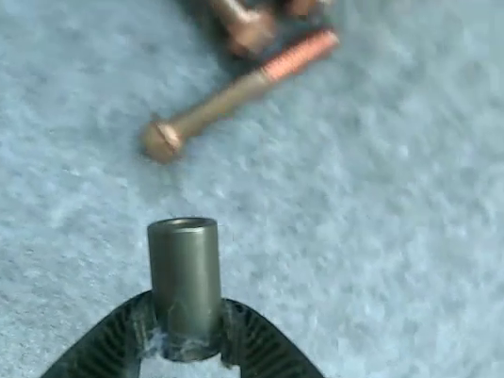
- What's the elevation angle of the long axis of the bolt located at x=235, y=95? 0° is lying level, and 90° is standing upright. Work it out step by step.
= Ends: right x=335, y=33; left x=145, y=151
Axis, left to right (right, down, forward): [0.86, -0.51, 0.07]
Up: [0.09, 0.21, -0.97]
Result: 6 degrees
